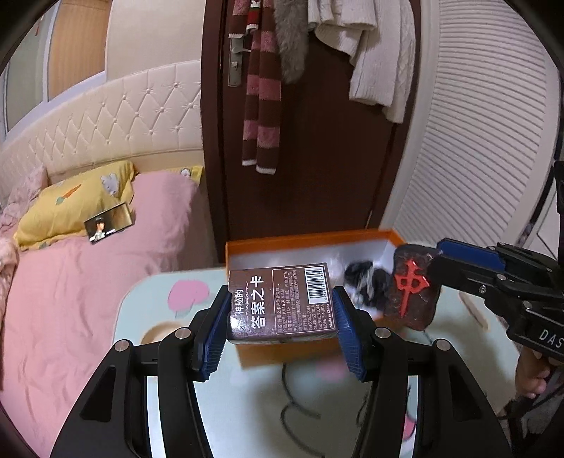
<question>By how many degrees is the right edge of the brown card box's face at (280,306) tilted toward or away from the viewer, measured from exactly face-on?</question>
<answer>toward by 1 degree</answer>
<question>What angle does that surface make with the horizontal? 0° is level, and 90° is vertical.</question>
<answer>19 degrees</answer>
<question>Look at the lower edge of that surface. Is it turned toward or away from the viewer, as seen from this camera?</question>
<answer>toward</answer>
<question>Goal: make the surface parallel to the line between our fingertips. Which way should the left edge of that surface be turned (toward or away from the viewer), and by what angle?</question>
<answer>turn it toward the viewer by 2 degrees</answer>
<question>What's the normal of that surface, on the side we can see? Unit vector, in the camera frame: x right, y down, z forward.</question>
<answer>(-0.01, -0.59, -0.80)</answer>
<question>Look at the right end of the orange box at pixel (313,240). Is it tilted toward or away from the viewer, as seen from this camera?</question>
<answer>away</answer>
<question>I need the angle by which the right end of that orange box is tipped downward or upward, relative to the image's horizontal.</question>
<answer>up by 6 degrees</answer>
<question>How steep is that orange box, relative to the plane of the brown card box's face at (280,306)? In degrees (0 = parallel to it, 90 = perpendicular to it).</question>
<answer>9 degrees</answer>
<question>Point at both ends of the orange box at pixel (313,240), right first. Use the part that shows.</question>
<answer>(403,231) and (223,249)</answer>
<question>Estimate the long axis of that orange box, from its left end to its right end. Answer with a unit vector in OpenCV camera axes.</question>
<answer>(0.97, -0.08, 0.23)</answer>
